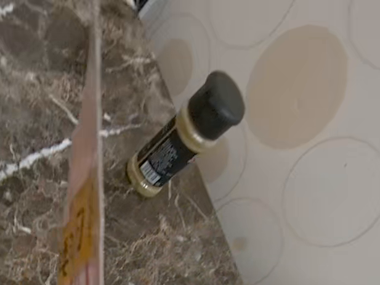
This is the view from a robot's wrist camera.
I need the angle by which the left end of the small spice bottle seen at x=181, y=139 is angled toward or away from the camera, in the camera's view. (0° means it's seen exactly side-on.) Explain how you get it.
Ends: left x=133, y=186; right x=237, y=86
Axis, right to left (right, down, forward): (-0.69, 0.54, 0.48)
Result: Away by 30°.

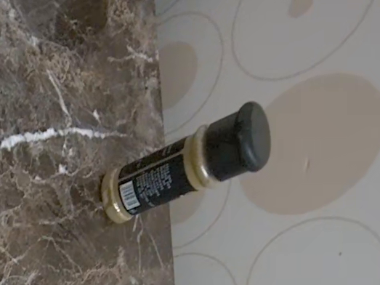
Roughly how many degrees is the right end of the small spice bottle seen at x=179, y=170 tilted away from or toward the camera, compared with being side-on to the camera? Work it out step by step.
Ends: right x=269, y=131; left x=102, y=203
Axis, left to right (right, down, forward): (0.88, -0.29, -0.38)
Result: Toward by 24°.

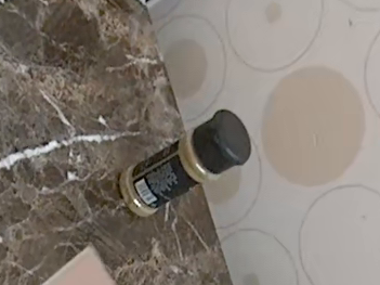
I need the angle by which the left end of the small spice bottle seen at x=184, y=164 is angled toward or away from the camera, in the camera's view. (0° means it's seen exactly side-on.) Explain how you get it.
Ends: left x=125, y=199; right x=245, y=128
Axis, right to left (right, down, forward): (-0.75, 0.42, 0.50)
Result: Away by 32°.

